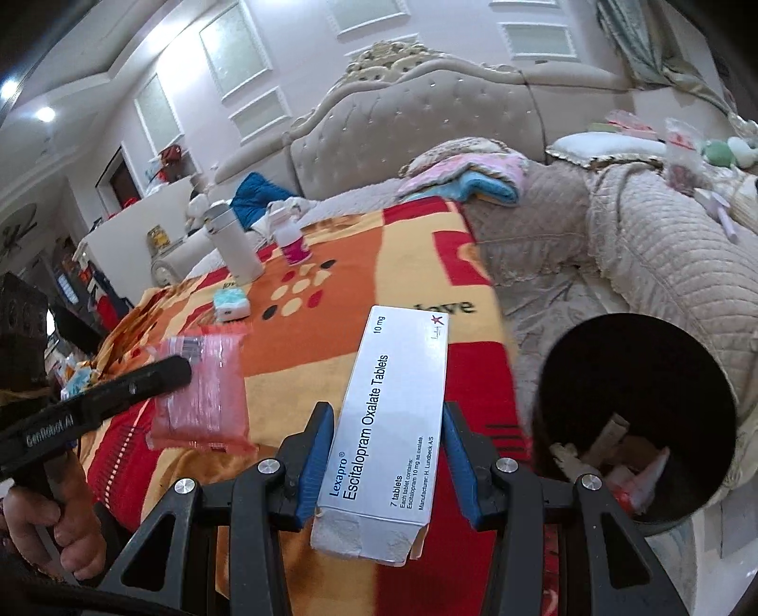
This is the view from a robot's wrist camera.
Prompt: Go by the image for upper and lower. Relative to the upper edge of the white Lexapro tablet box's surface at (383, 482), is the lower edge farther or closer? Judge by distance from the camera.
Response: closer

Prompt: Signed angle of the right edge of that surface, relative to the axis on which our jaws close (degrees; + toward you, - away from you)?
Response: 7

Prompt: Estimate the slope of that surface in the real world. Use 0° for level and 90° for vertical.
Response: 16 degrees

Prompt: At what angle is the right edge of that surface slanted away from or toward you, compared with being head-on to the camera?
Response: toward by 7 degrees

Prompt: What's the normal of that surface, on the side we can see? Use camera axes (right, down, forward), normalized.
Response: [-0.13, -0.69, -0.71]

